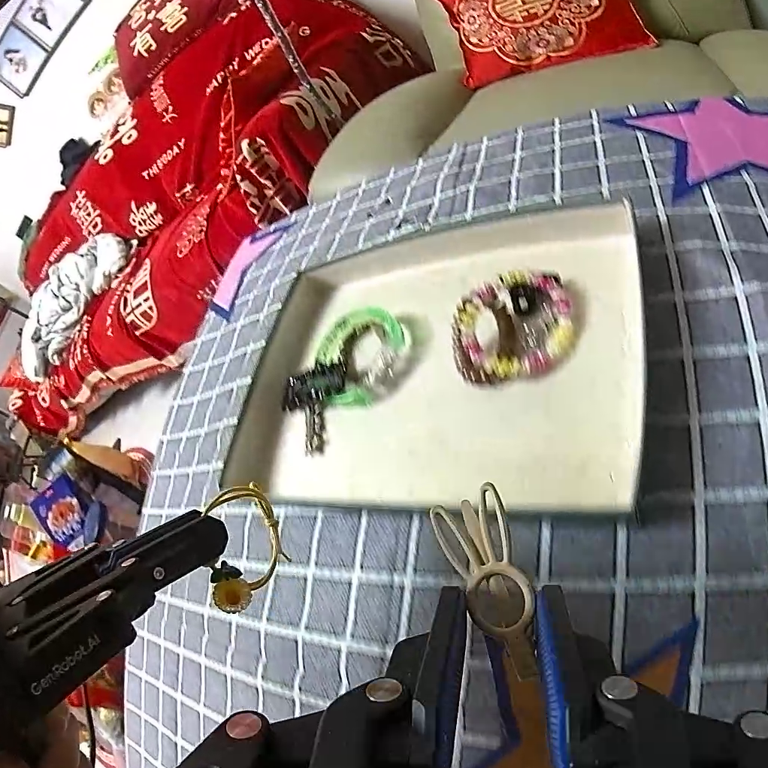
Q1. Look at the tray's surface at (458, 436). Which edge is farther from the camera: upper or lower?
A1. The upper edge

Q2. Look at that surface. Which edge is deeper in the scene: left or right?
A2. The left edge

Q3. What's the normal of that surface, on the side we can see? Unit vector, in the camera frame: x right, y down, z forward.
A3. [-0.54, -0.48, -0.69]

